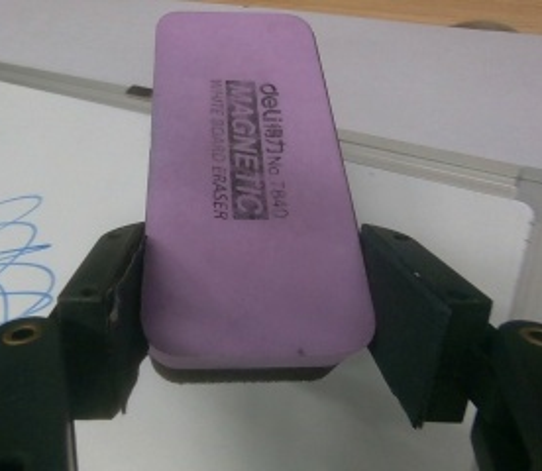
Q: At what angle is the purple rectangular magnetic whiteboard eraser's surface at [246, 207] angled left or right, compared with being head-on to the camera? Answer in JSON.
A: {"direction": "right", "degrees": 7}
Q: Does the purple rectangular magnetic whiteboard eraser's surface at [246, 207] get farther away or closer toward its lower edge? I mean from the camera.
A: closer
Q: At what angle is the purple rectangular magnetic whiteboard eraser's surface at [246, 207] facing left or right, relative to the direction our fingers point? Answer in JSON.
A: {"direction": "right", "degrees": 1}
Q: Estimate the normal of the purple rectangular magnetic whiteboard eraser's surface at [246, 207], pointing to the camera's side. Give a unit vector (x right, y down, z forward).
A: (0.15, -0.46, -0.88)
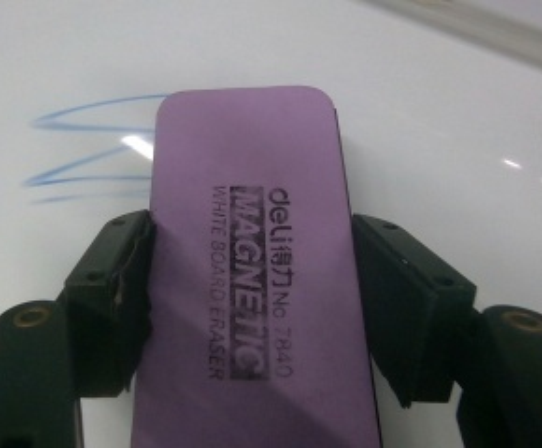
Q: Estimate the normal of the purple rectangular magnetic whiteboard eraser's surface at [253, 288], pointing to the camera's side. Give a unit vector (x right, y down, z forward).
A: (0.05, -0.39, -0.92)
